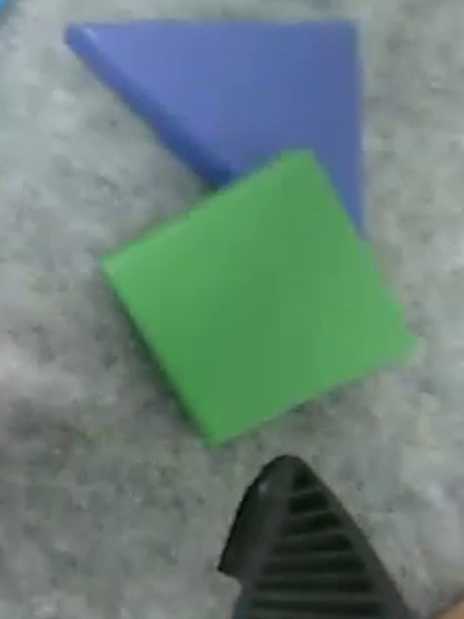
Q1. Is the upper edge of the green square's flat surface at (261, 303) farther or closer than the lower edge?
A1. Closer

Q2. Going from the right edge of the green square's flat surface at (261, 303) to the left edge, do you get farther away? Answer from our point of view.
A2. No

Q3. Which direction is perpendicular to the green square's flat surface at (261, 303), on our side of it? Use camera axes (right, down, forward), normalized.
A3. x=0.25, y=0.15, z=-0.96

